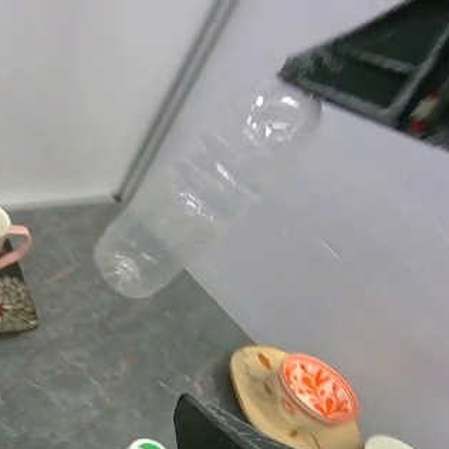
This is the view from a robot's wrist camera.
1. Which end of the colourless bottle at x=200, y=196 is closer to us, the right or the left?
right
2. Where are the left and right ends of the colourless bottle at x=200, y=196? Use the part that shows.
x=110, y=285 and x=307, y=91
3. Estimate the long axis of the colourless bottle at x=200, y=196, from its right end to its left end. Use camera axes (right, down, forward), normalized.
[-0.70, 0.66, 0.26]
